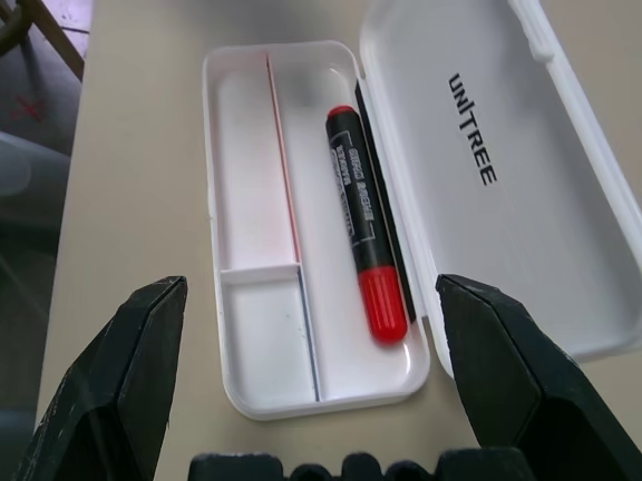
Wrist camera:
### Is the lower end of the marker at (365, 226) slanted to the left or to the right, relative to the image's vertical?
To the right.

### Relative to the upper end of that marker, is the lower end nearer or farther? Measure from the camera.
Nearer.

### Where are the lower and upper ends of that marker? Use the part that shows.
(391, 344) and (338, 106)

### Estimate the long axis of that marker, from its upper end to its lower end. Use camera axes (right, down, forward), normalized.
x=0.17, y=0.91, z=-0.38

